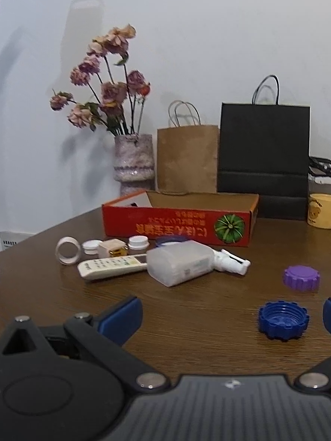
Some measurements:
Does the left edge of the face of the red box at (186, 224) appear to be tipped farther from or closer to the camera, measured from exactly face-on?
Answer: farther from the camera
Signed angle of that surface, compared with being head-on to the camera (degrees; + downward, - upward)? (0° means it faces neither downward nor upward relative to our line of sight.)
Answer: 18
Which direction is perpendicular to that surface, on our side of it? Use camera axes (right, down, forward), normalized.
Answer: (-0.37, 0.28, -0.89)
